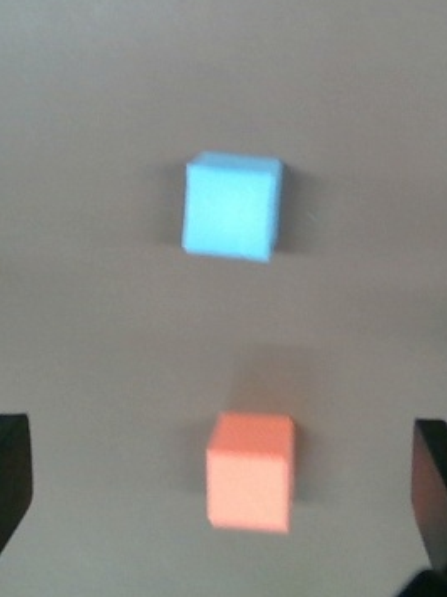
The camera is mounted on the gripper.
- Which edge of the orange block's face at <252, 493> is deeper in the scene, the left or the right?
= left
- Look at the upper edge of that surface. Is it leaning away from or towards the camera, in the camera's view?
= towards
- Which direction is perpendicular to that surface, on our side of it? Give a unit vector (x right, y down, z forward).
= [-0.16, 0.36, -0.92]
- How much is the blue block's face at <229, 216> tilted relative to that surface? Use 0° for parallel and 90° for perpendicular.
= 2°
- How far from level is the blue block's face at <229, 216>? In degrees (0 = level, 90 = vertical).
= 2°
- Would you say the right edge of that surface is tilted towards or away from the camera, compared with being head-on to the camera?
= towards
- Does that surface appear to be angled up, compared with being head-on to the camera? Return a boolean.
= false
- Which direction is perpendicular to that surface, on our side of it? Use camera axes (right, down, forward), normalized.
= [-0.15, 0.33, -0.93]
